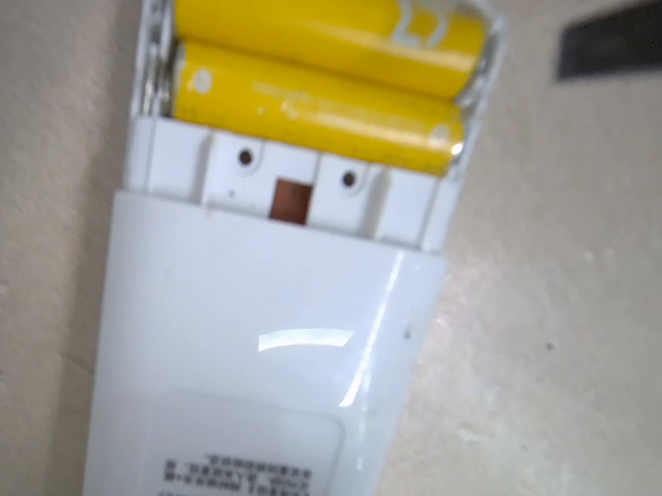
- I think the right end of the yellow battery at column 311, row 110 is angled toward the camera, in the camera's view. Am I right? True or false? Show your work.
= Ends: right column 462, row 147; left column 172, row 77
Axis, left to right (right, down, forward): (0.92, 0.22, 0.32)
Result: False
